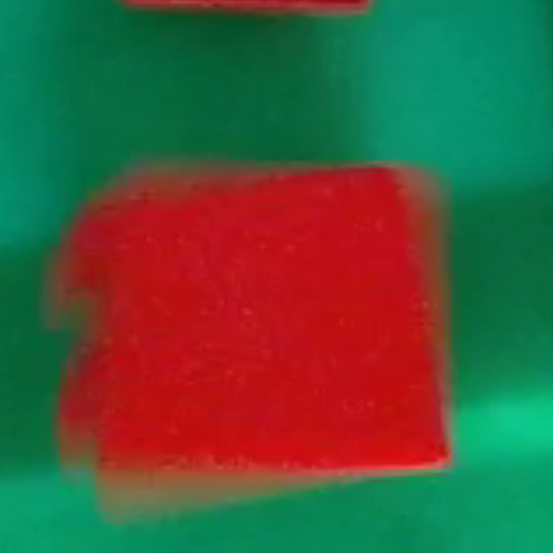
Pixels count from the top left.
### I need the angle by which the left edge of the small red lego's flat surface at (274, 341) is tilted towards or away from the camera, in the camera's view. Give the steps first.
Normal (right, down, forward): x=0.13, y=-0.05, z=-0.99
Result: 7 deg towards

